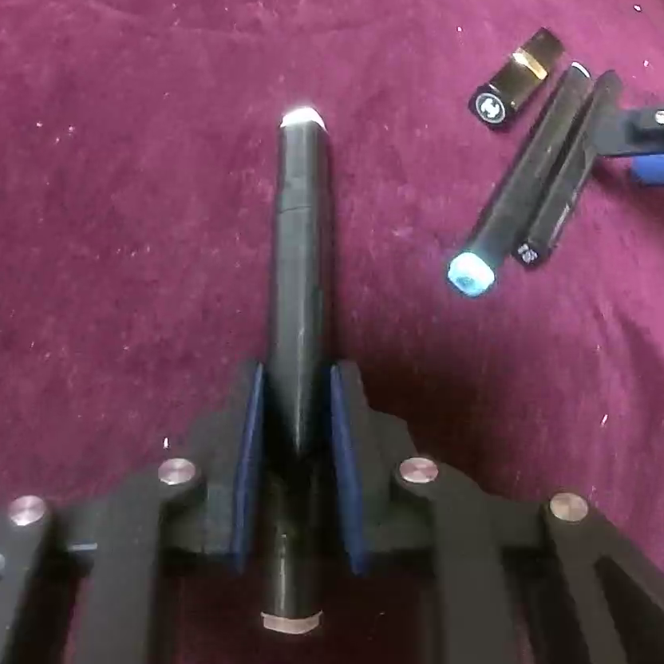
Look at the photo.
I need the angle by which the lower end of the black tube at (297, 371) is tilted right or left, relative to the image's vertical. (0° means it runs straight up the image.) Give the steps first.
Ends: lower (287, 631); upper (307, 108)
Result: 2 degrees left
